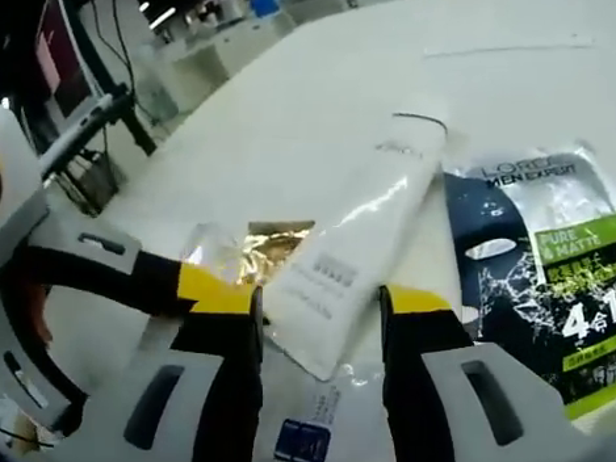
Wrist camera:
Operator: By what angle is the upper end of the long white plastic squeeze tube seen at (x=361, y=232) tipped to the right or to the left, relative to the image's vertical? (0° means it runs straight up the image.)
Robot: 30 degrees right.
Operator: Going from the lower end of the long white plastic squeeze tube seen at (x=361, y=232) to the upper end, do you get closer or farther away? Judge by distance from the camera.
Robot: Farther away.
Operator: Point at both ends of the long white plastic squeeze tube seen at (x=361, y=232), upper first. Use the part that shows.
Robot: (x=431, y=99) and (x=280, y=356)
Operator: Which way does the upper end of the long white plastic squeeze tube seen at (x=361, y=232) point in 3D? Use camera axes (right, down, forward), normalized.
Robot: [0.54, -0.82, 0.20]
